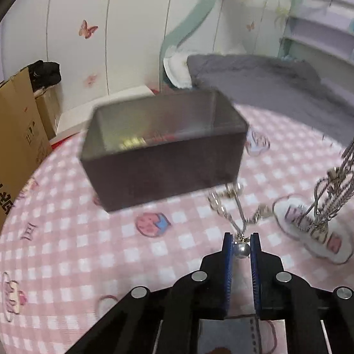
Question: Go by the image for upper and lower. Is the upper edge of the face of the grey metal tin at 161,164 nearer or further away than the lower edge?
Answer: nearer

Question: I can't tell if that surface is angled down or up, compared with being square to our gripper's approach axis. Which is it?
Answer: down

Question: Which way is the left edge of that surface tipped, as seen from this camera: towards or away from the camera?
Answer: towards

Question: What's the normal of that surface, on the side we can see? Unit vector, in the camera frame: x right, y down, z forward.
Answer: x=0.22, y=0.69, z=-0.69

